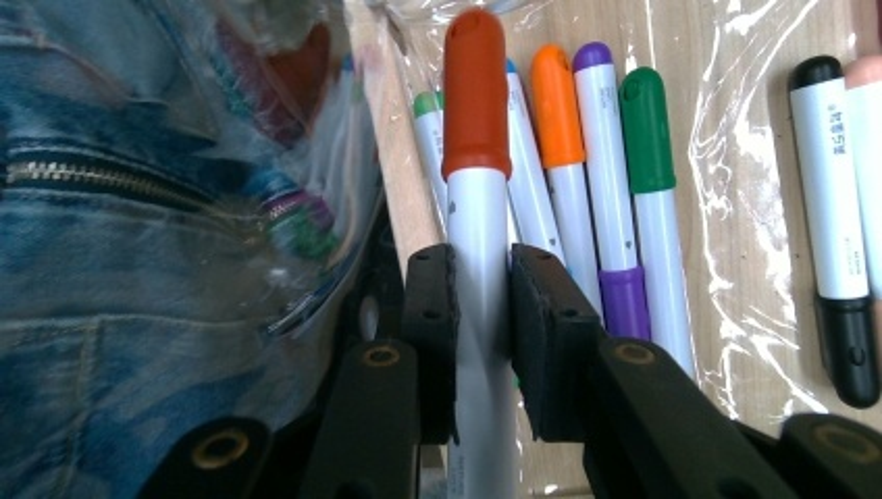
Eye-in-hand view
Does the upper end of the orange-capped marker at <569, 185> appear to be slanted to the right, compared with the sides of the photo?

No

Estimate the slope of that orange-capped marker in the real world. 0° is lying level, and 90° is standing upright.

1°

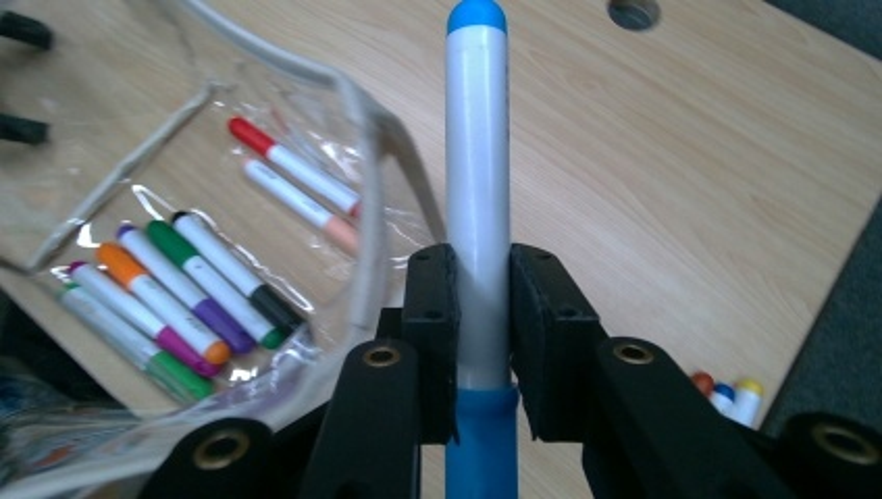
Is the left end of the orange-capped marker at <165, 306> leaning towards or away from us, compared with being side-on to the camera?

Away

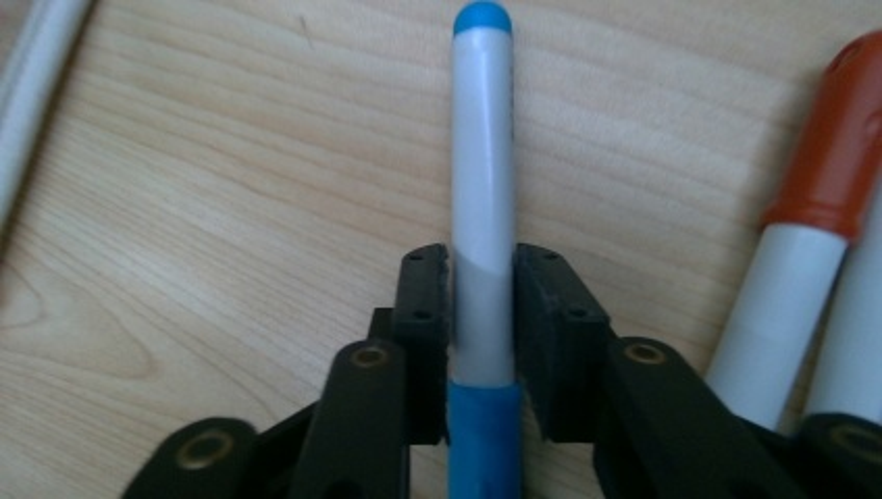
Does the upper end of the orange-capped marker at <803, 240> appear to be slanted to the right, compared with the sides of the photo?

Yes

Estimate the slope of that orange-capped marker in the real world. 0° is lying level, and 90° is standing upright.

3°

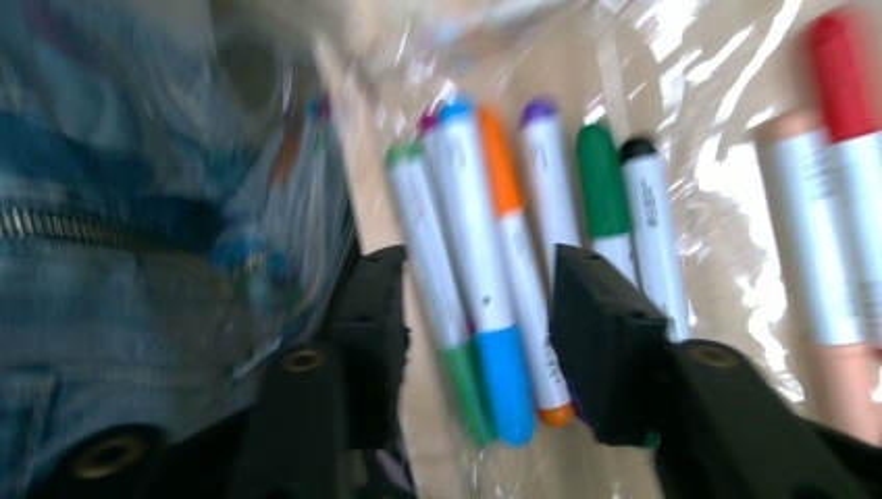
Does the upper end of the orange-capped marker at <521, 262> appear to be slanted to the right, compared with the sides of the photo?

No

